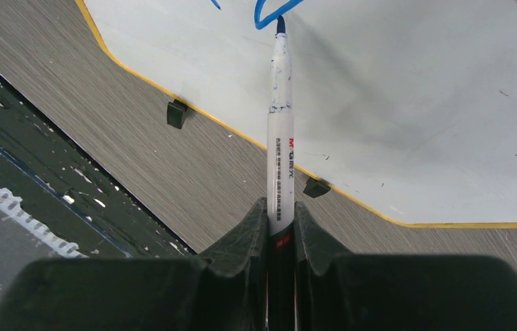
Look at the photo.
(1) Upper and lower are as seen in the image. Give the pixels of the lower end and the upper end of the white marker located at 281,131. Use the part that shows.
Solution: 281,235 and 281,17
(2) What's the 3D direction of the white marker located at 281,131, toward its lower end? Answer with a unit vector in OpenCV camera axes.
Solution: (0.00, 1.00, 0.00)
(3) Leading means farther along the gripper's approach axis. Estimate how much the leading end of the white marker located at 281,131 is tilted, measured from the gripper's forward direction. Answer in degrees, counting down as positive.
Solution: -41
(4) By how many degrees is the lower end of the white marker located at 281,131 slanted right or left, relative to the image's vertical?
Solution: 0 deg
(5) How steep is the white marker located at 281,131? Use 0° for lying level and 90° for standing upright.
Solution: 23 deg
